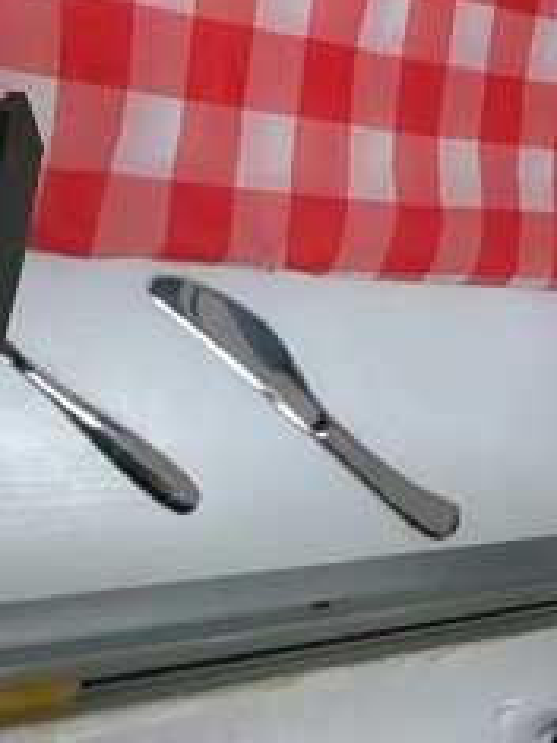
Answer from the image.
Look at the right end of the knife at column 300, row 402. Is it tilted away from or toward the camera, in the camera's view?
Away.

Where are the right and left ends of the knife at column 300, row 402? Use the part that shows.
column 445, row 541 and column 163, row 268

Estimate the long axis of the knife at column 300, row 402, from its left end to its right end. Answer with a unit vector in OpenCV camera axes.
x=0.57, y=0.54, z=0.63

